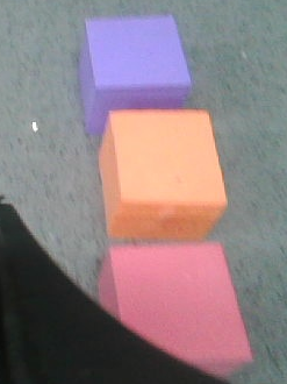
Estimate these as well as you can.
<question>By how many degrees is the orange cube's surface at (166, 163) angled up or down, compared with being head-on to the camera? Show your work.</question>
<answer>Normal (right, down, forward): (0.17, -0.45, -0.88)
Result: 30° up</answer>
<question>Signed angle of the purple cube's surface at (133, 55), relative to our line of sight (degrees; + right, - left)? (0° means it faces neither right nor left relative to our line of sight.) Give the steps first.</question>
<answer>Normal (right, down, forward): (0.16, -0.44, -0.88)
Result: 10</answer>
